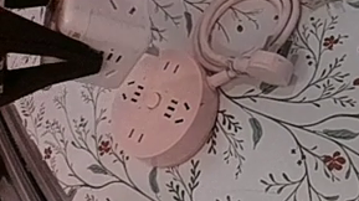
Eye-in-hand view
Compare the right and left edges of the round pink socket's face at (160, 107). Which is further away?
left
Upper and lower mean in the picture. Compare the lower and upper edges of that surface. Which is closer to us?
lower
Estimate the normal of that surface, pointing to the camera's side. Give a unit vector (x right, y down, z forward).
x=-0.53, y=-0.41, z=-0.74
